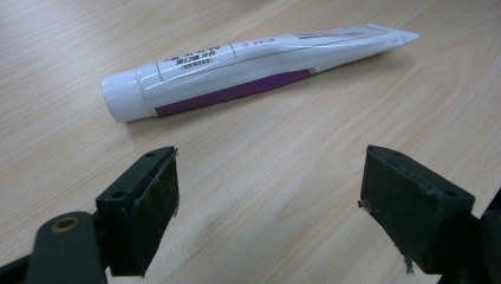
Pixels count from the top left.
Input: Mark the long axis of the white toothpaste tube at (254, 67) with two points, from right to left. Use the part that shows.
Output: (417, 27) and (106, 105)
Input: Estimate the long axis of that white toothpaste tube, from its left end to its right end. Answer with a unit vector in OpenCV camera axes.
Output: x=0.94, y=-0.29, z=0.18
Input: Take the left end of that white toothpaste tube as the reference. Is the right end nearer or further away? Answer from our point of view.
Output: Further away.
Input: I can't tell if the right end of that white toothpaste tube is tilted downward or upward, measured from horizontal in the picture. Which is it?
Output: Upward.
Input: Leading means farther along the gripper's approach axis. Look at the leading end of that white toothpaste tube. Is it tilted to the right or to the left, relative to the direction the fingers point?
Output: To the right.
